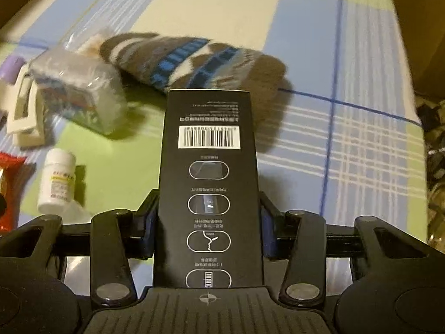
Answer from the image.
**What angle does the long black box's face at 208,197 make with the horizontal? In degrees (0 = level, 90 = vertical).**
2 deg.

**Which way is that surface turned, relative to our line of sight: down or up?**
Up.

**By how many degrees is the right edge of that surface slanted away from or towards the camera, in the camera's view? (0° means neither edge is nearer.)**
0 deg.

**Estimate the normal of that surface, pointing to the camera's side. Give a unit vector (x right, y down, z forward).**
[0.03, -0.46, -0.89]

